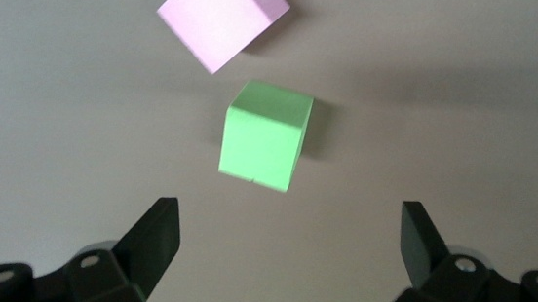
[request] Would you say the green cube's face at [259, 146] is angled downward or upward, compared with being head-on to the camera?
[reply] downward
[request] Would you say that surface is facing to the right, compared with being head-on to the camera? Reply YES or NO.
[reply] NO
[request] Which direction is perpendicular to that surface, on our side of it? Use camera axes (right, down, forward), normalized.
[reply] x=-0.27, y=0.51, z=-0.81
